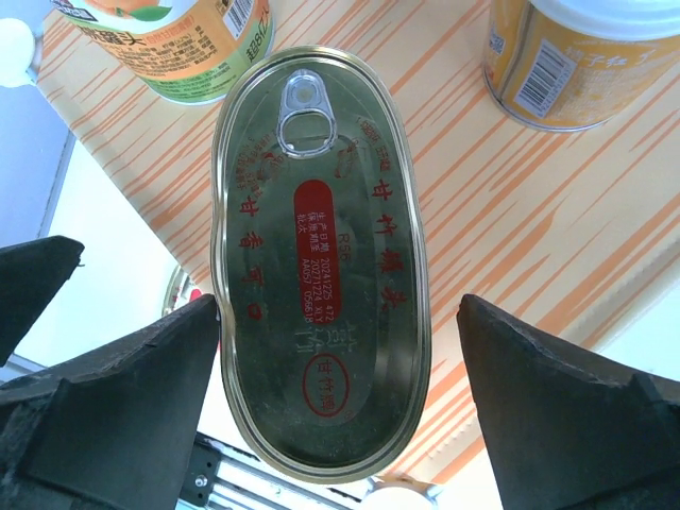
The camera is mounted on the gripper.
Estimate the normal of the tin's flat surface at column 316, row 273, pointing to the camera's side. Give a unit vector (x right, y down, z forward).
x=-0.13, y=-0.15, z=-0.98
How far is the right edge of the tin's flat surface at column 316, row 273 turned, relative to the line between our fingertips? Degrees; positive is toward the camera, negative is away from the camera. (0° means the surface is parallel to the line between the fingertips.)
7
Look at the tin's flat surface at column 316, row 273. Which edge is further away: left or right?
Left
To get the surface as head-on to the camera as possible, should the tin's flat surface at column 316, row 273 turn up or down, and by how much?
Turn it 6 degrees down
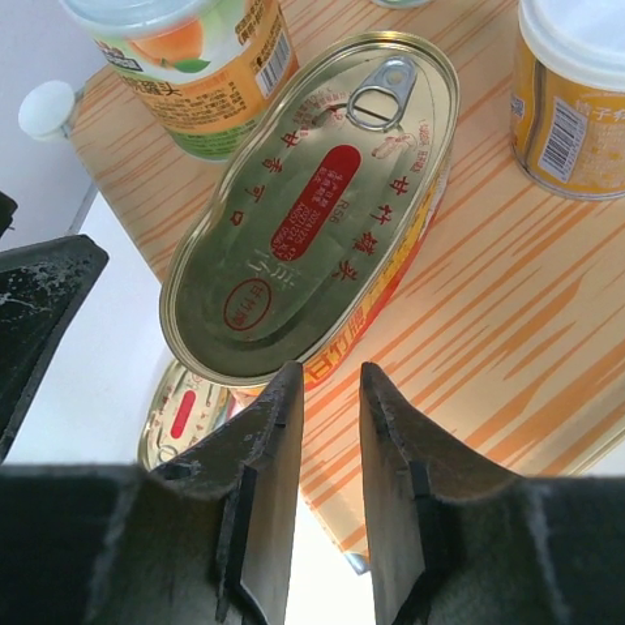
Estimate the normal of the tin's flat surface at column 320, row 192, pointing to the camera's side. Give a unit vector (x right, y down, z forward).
x=-0.28, y=-0.31, z=-0.91
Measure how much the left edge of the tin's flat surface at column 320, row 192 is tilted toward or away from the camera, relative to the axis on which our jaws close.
15 degrees away
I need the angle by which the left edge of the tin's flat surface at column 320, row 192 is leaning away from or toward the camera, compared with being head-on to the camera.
18 degrees away
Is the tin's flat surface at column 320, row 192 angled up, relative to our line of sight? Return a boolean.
True
